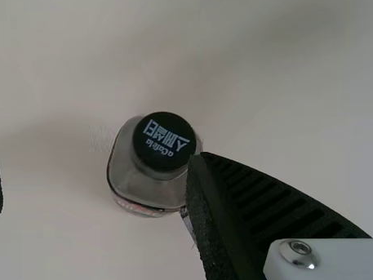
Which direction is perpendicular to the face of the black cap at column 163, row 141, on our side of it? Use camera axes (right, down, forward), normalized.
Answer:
(0.18, -0.31, -0.93)
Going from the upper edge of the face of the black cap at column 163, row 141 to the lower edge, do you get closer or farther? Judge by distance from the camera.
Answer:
closer
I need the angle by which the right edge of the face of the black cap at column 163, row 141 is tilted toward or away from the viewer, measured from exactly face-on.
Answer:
7 deg away
